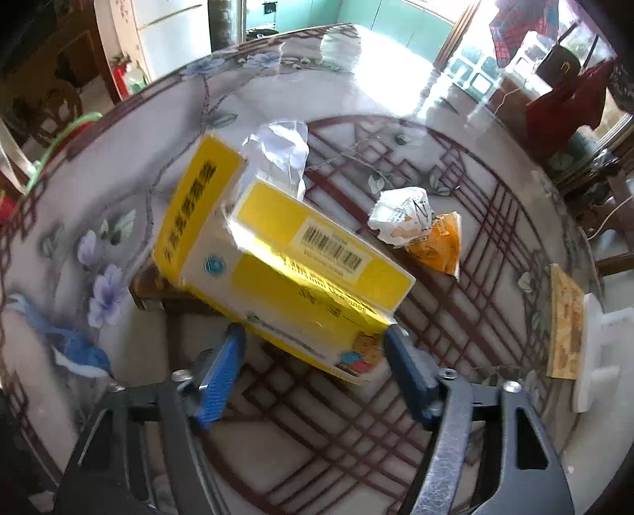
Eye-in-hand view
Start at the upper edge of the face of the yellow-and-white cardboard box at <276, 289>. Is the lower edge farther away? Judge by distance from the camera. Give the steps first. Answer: Normal (right, down, forward): (0.02, 0.29, -0.96)
Result: yes
